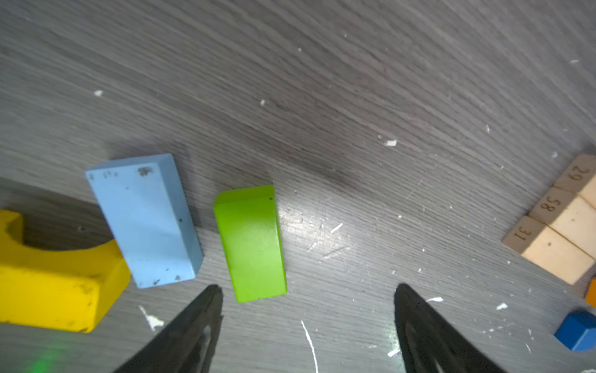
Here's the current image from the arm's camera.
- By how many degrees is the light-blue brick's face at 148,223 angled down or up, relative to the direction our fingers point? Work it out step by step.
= Normal (right, down, forward): [0.17, 0.39, -0.91]
Fingers: [0.01, -0.48, 0.88]
Result: up by 5°
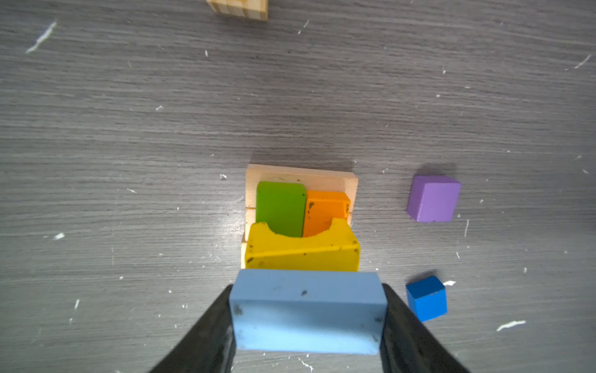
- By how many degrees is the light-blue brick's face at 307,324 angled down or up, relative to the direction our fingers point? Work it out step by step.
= Normal (right, down, forward): [-0.08, 0.36, -0.93]
Fingers: [0.01, -0.48, 0.88]
Result: up by 8°
